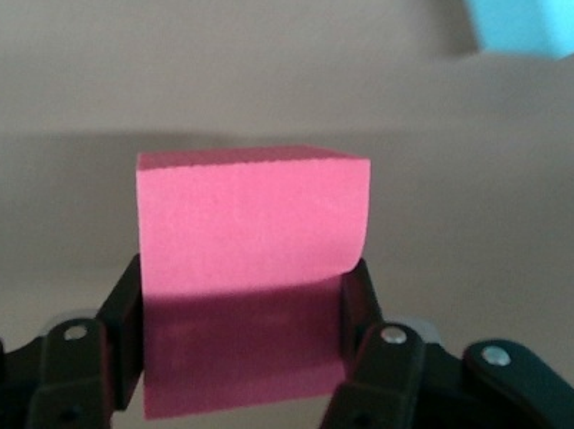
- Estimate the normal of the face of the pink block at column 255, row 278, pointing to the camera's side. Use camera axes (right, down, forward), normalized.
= x=0.24, y=0.36, z=-0.90
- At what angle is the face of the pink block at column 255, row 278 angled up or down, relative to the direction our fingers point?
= 5 deg down
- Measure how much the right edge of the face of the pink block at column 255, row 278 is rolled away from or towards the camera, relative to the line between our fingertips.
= 14 deg away from the camera
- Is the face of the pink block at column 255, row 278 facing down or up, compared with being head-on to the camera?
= Down
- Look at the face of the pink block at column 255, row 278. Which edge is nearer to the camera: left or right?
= The left edge
